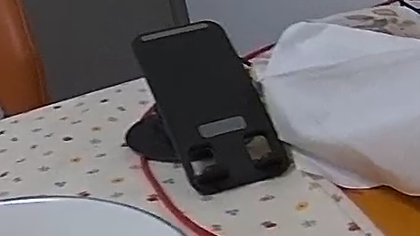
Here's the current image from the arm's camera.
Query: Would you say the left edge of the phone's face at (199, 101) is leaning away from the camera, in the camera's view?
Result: no
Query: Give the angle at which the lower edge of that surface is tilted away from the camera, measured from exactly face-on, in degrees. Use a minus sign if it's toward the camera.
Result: -33
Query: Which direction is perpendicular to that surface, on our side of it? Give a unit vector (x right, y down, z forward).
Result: (0.15, -0.52, -0.84)
